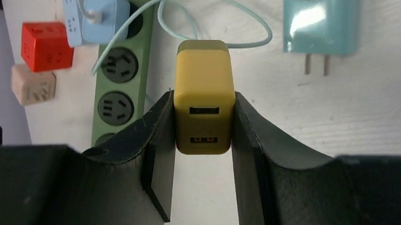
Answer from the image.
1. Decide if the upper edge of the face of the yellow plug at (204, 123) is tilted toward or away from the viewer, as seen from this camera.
toward
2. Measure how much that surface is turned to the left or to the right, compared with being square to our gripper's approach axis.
1 deg right
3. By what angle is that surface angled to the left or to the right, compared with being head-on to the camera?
1 deg right
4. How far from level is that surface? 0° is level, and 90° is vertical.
46 deg
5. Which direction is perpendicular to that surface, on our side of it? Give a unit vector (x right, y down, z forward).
x=0.00, y=0.61, z=-0.79
